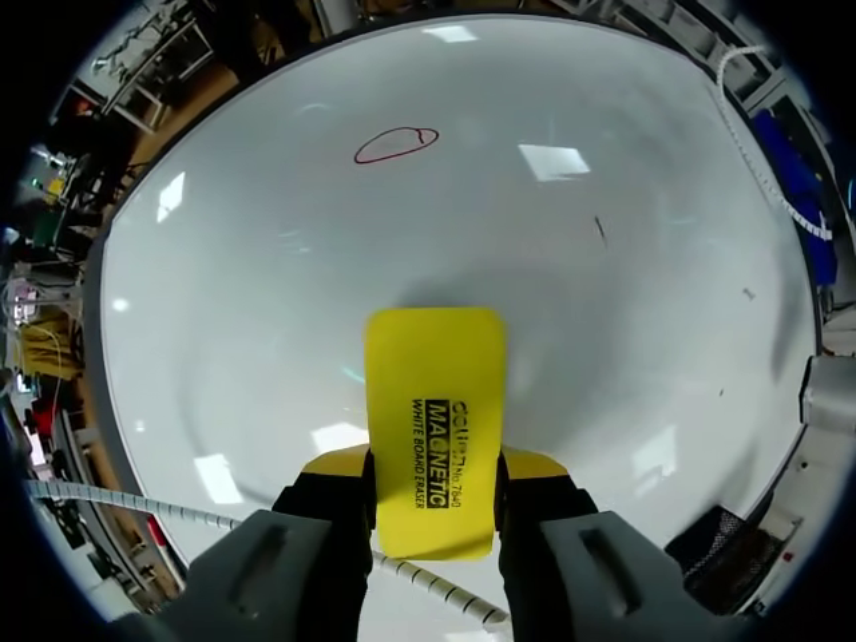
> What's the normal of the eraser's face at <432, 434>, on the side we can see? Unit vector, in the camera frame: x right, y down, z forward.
x=-0.02, y=-0.05, z=-1.00
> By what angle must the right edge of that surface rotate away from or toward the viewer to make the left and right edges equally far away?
0°
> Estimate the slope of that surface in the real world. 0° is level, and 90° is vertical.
3°
